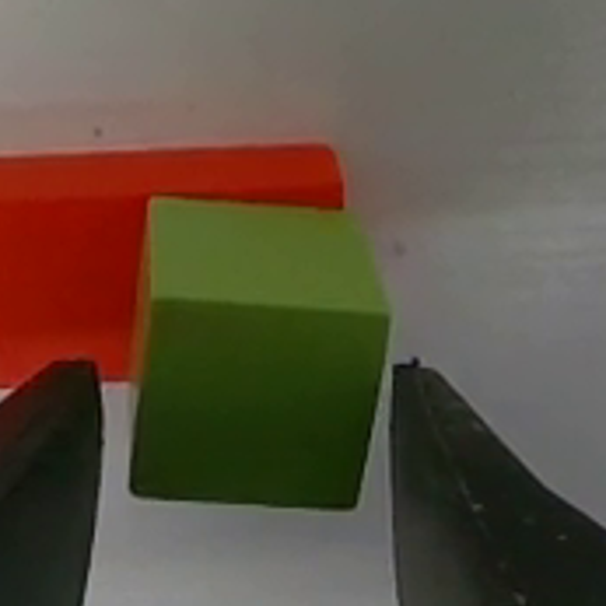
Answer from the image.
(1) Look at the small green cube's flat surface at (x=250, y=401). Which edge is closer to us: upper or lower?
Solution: the upper edge
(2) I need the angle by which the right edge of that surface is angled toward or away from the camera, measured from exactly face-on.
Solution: 2 deg away from the camera
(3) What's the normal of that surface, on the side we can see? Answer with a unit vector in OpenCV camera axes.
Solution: x=0.07, y=0.41, z=-0.91
